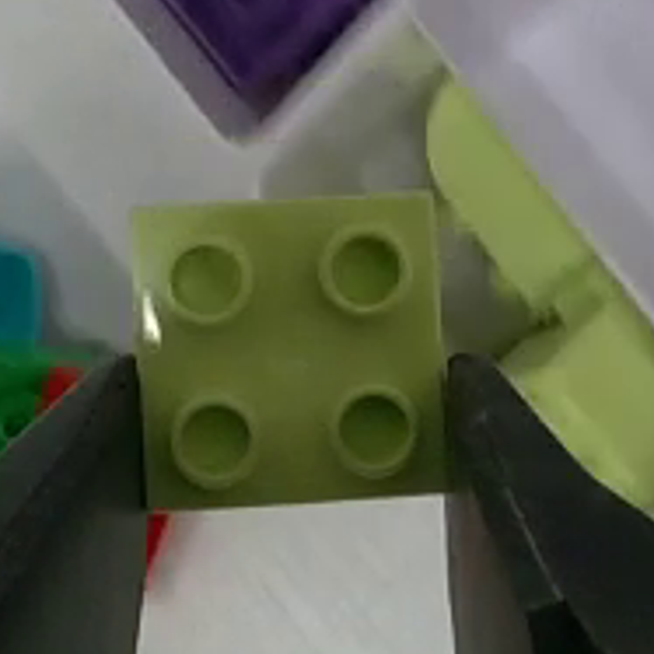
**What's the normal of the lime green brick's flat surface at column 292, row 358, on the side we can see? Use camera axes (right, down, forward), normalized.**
[0.03, -0.06, -1.00]

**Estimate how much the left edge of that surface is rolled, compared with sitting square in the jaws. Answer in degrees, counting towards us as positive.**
3

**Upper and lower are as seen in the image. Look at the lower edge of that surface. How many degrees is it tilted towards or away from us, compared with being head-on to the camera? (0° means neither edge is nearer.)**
towards us by 2°

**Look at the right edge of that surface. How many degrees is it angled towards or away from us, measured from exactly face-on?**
0°

